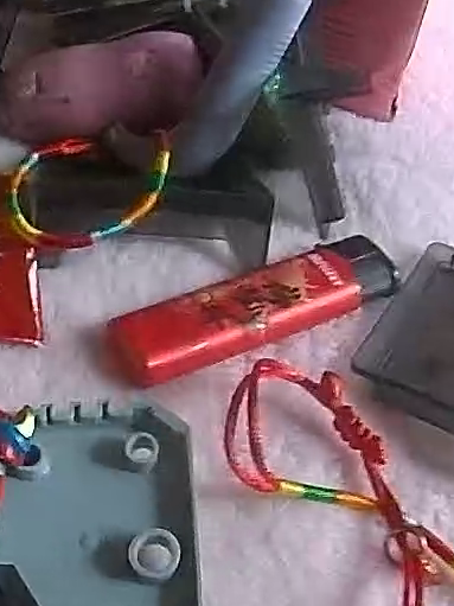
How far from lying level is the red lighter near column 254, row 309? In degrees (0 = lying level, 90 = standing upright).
0°
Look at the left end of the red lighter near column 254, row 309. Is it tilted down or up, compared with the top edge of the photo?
down
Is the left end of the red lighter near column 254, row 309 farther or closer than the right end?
closer
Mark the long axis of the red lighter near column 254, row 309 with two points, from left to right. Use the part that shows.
column 116, row 360 and column 391, row 257
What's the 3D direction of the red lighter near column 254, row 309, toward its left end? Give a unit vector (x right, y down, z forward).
(-0.81, 0.29, -0.51)
